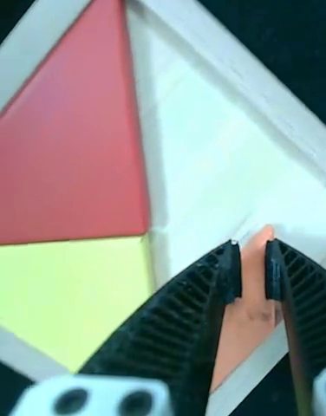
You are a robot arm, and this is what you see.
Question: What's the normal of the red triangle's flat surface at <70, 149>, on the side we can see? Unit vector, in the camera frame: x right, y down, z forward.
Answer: x=-0.14, y=0.23, z=-0.96

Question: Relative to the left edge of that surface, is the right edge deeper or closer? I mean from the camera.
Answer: closer

